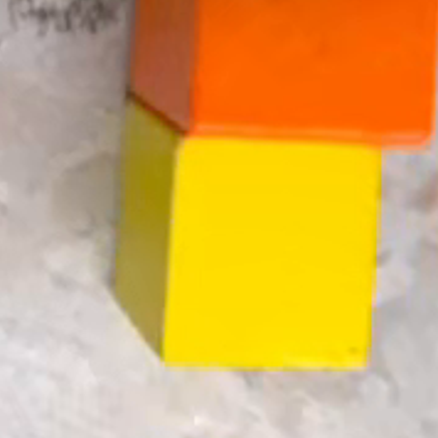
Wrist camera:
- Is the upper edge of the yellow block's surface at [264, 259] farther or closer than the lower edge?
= closer
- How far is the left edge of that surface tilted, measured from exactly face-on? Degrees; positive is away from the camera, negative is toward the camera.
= -18
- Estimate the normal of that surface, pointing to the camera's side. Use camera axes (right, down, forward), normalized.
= [0.27, 0.25, -0.93]
